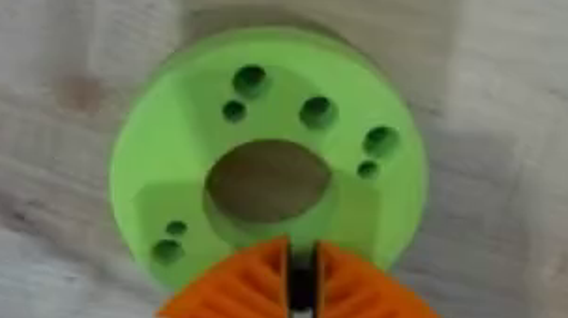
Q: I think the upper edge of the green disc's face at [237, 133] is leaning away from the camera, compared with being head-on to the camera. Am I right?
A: No
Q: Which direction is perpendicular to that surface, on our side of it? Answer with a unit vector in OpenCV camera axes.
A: x=0.04, y=0.42, z=-0.91
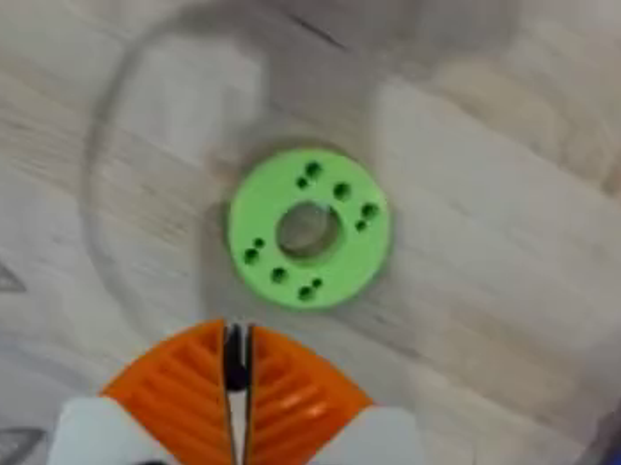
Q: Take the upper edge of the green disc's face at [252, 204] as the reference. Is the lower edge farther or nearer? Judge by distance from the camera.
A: Farther
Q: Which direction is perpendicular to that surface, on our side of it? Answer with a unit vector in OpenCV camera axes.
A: x=0.12, y=0.25, z=-0.96
